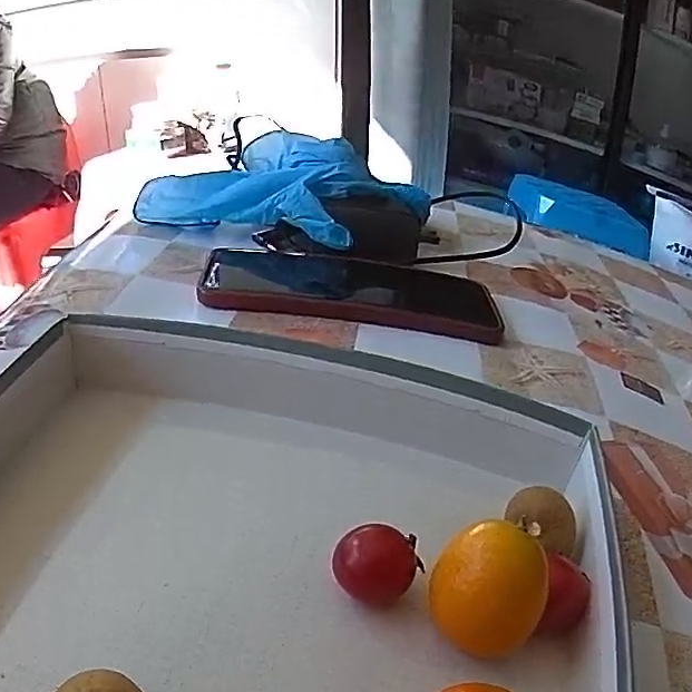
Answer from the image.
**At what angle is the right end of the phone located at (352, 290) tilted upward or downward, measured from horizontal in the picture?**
Down by 8 degrees.

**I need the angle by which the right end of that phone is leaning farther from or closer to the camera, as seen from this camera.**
Farther by 3 degrees.

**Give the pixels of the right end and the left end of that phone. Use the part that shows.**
(506, 320) and (197, 276)

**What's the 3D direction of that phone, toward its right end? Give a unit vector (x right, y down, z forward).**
(0.99, 0.12, 0.05)

